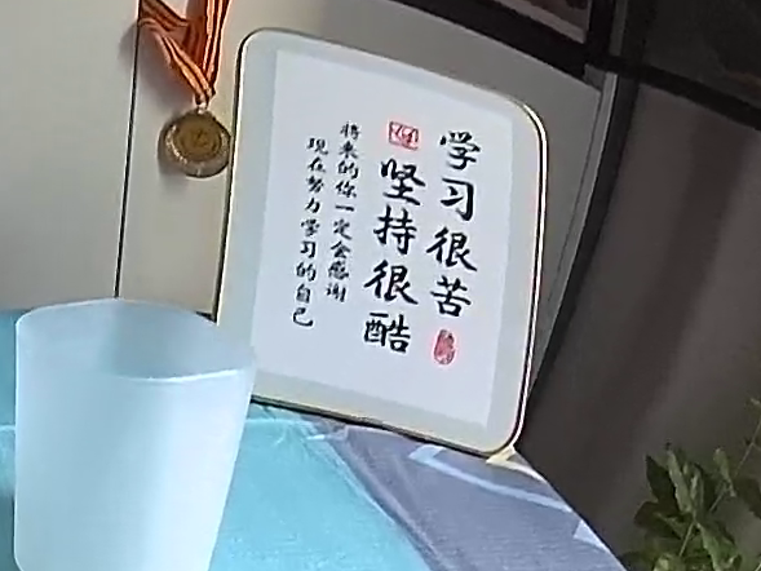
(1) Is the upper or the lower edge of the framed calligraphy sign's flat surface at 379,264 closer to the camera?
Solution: lower
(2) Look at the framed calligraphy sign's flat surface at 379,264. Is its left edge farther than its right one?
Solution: no
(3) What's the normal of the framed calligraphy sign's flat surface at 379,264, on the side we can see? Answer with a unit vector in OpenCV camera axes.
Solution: (0.30, -0.15, -0.94)
